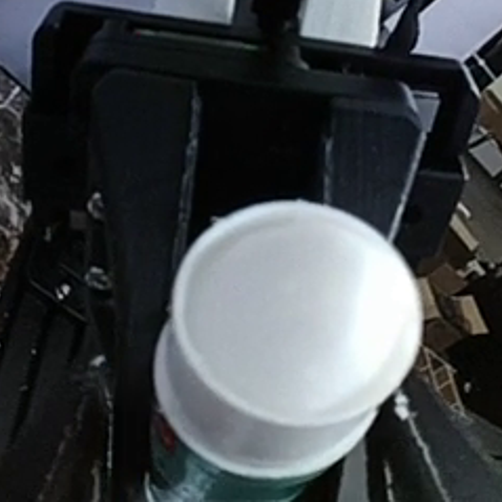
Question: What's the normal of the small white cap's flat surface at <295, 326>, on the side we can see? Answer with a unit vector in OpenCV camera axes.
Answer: (0.02, -0.23, -0.97)

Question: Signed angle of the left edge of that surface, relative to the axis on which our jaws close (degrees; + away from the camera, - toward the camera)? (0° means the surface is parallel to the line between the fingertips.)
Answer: 0

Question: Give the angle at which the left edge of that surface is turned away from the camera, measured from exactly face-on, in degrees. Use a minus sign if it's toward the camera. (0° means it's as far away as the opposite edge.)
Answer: -4

